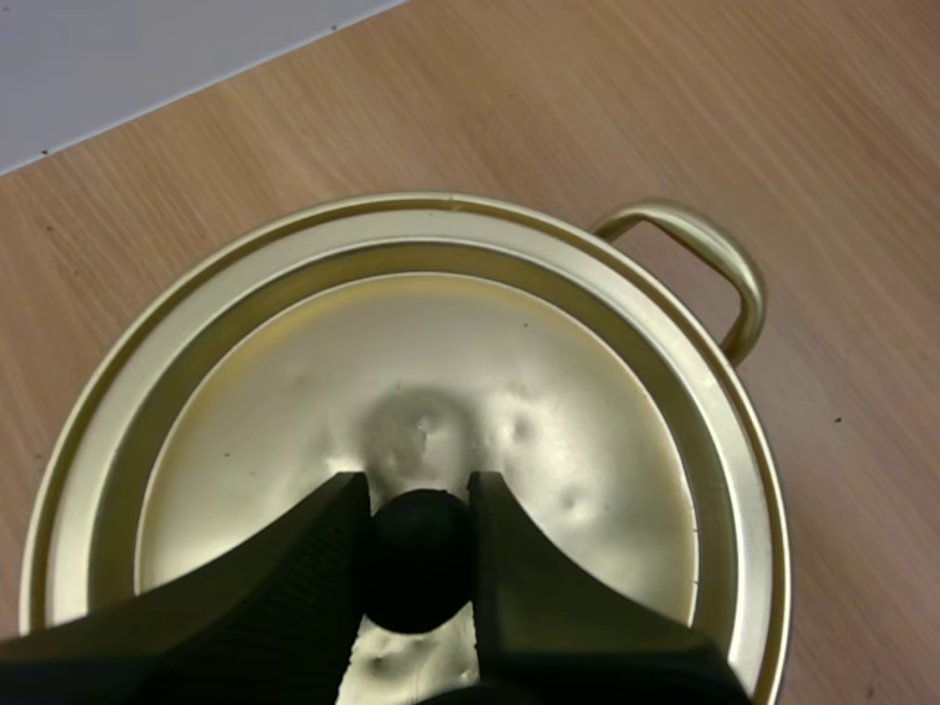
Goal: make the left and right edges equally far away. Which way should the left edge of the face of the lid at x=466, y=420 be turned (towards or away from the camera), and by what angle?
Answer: Turn it away from the camera by 1 degree
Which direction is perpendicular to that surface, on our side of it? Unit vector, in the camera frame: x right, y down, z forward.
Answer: (0.02, -0.22, -0.97)
